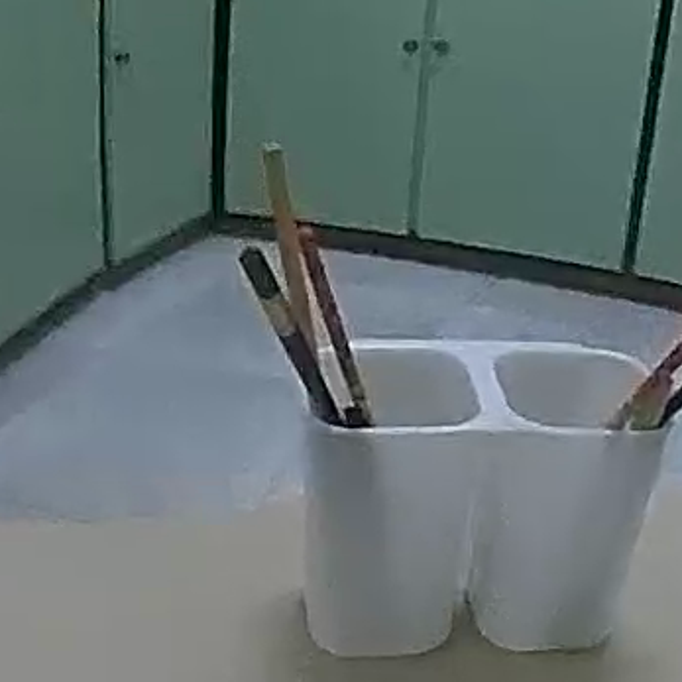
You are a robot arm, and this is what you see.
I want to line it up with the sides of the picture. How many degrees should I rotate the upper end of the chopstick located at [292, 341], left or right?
Turn it 26° right.
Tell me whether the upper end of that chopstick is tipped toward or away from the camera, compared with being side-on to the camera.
Toward the camera.
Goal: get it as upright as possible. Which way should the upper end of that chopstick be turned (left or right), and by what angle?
Turn it 20° right.
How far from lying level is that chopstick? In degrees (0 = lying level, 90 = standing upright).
59°.
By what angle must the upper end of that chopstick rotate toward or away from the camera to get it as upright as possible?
Turn it 25° away from the camera.
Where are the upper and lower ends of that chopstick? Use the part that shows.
[245, 245] and [340, 438]
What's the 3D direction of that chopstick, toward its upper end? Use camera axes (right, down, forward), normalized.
(-0.28, -0.63, -0.72)
